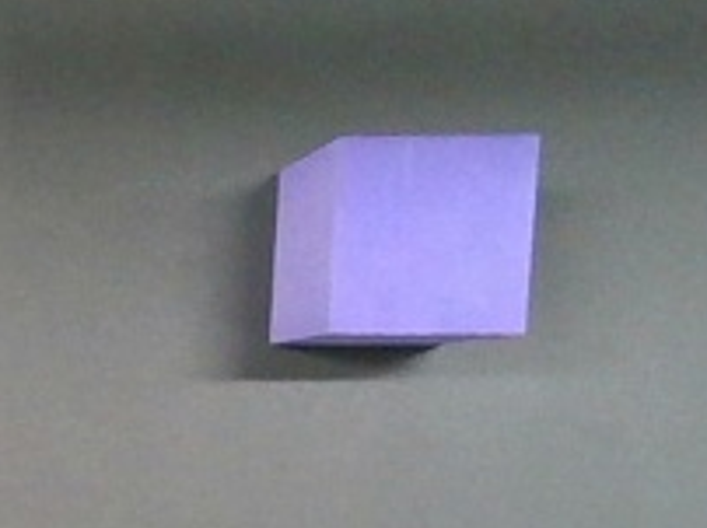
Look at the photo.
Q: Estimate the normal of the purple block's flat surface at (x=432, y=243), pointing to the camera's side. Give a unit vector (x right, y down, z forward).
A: [0.32, -0.11, -0.94]
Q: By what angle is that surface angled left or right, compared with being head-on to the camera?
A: Right by 21°
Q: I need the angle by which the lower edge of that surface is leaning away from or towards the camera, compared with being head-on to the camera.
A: Towards by 7°
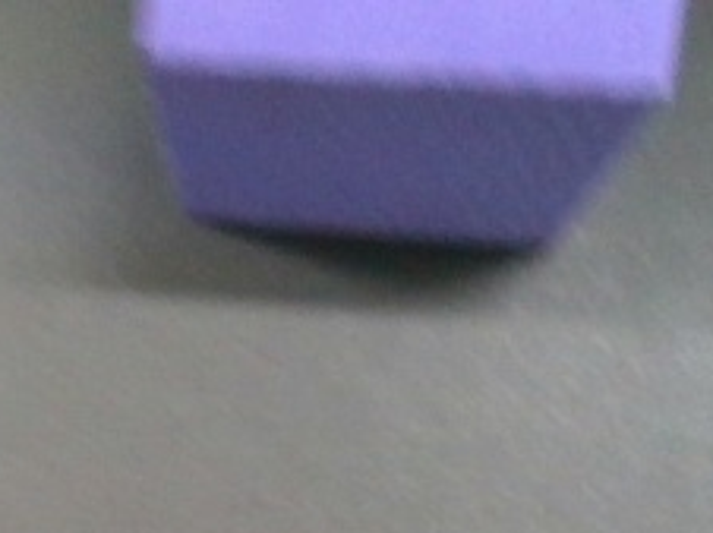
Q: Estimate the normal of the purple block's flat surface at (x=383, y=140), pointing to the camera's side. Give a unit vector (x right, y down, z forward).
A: [-0.11, 0.95, -0.29]
